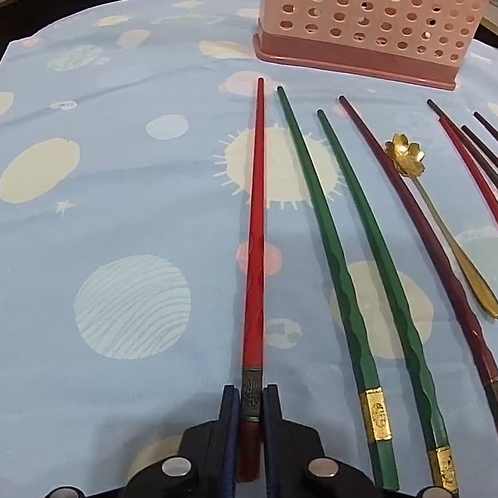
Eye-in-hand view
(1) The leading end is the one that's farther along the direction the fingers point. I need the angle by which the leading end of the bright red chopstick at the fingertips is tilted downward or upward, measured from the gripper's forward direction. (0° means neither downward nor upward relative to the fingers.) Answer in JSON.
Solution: {"direction": "up", "degrees": 46}
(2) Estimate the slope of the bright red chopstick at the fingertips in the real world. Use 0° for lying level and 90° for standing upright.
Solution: 1 degree
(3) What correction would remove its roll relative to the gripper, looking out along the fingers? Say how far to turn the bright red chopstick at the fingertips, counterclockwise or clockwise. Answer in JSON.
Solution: {"turn": "CCW", "degrees": 3}
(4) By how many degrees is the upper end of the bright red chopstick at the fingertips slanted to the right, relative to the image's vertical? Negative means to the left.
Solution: 2
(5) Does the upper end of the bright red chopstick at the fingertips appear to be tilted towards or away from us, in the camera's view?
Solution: away
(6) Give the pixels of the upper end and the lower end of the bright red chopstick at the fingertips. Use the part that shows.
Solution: column 260, row 78 and column 248, row 481
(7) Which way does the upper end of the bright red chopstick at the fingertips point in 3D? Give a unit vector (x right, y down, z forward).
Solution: (0.03, -0.80, 0.60)
